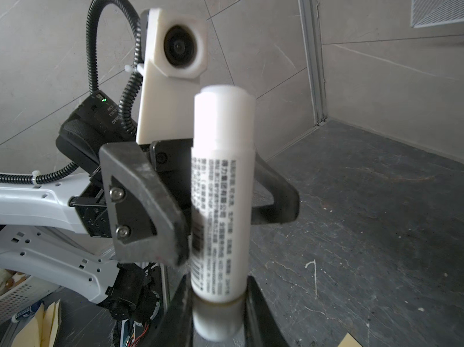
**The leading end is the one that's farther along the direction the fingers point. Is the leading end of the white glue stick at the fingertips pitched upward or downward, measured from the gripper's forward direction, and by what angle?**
Upward by 72°.

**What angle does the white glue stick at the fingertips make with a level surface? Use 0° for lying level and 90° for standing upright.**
52°.

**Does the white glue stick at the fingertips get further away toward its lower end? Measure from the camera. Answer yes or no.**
Yes.

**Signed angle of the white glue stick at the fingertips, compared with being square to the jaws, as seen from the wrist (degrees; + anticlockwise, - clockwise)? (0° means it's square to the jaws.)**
-2

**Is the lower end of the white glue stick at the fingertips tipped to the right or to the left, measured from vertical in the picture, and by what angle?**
To the left by 2°.

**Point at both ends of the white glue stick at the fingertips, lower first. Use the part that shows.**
x=215, y=341 and x=225, y=85

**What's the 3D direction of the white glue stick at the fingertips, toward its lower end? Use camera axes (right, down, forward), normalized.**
(-0.05, 0.99, 0.14)

